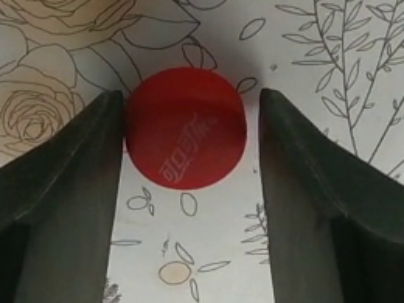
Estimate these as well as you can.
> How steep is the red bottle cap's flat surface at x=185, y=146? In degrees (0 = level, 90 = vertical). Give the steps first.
Normal (right, down, forward): (0.06, 0.59, -0.80)
Up: (0.08, 0.59, -0.81)
Result: 1°
